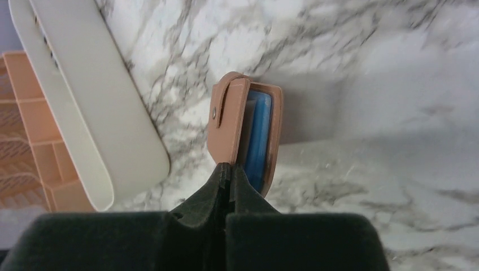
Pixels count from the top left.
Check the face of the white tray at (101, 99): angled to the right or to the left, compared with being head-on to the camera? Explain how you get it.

Normal (right, down, forward): (0.65, -0.42, -0.64)
Result: To the right.

